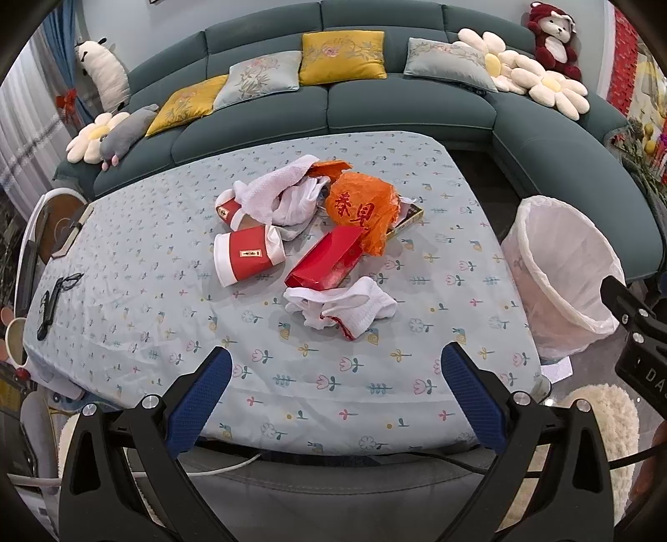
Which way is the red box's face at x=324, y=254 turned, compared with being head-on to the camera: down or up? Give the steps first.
Normal (right, down, forward): (-0.31, -0.62, -0.72)
Result: up
